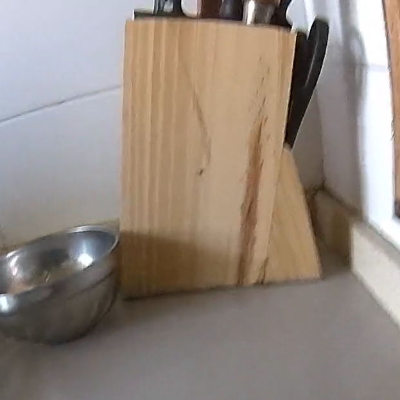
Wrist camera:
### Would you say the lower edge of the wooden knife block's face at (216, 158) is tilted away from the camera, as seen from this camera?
Yes

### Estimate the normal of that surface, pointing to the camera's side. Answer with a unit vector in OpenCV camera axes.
x=-0.02, y=0.28, z=-0.96

